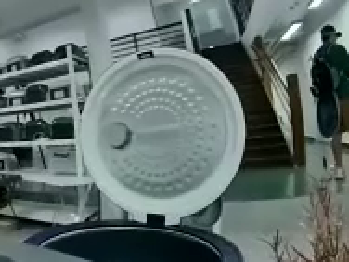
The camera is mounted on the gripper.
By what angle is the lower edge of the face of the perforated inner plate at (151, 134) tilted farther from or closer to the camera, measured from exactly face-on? Closer to the camera by 1 degree
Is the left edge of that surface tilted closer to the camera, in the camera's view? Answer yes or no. No
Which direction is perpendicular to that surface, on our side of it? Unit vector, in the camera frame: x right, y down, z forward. x=-0.20, y=-0.02, z=-0.98
